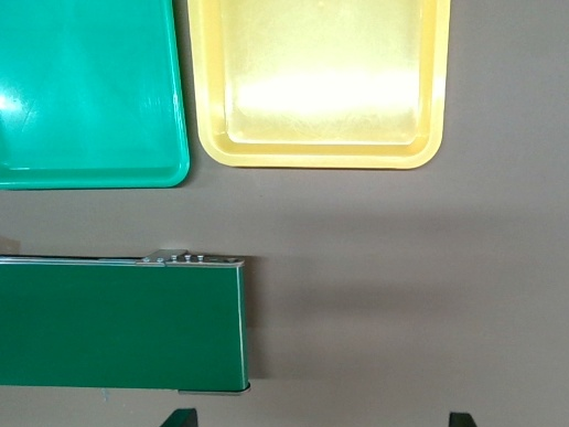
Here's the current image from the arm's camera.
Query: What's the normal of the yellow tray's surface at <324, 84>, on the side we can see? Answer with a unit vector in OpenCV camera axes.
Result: [-0.17, 0.14, -0.97]
